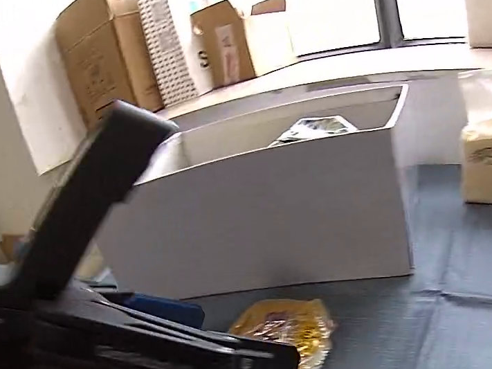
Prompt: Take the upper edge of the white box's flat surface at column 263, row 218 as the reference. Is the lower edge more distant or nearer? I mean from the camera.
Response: More distant

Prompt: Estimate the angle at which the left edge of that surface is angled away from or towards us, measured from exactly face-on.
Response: Away by 20°

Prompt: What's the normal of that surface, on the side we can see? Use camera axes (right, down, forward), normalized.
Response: x=-0.34, y=0.38, z=-0.86

